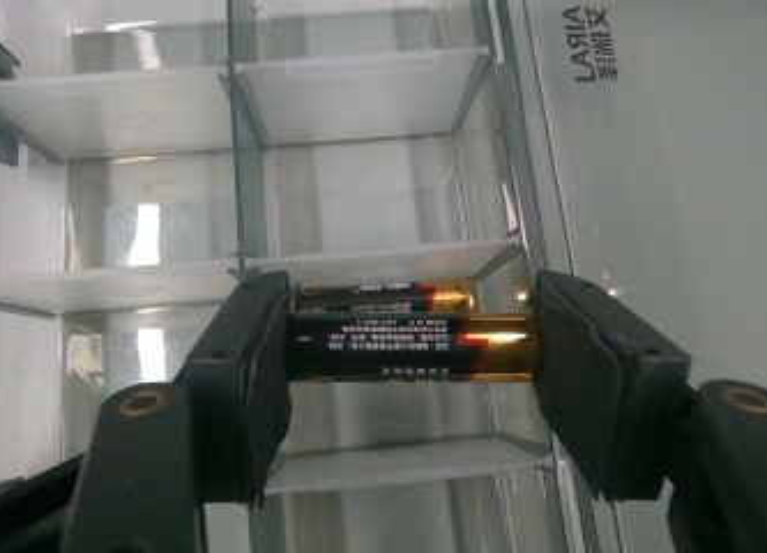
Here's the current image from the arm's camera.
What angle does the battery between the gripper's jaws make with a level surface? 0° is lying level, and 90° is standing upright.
4°.

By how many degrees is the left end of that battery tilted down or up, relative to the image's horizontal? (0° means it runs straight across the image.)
Up by 1°.

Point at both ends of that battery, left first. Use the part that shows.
286,347 and 538,350

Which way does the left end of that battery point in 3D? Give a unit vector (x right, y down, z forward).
(-1.00, 0.00, 0.02)

